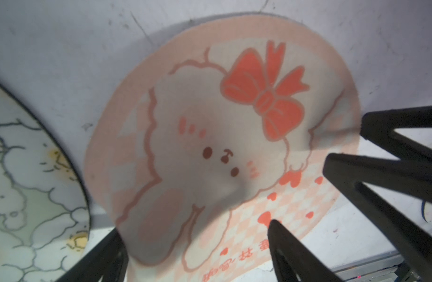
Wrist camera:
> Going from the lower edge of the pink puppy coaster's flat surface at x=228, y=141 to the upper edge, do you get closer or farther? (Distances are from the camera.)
Closer
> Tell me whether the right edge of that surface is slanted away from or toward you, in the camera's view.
Away
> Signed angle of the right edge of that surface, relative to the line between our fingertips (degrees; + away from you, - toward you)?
16
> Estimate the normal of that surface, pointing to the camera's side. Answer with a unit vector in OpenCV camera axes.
x=0.35, y=0.34, z=-0.87
